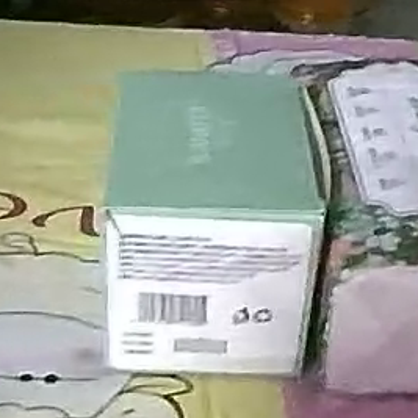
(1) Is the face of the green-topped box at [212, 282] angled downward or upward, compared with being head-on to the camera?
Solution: down
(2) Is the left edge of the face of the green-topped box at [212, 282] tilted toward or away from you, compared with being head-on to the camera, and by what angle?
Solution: toward by 2 degrees
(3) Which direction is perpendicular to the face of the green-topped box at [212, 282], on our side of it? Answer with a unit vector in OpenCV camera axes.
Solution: x=0.02, y=0.54, z=-0.84
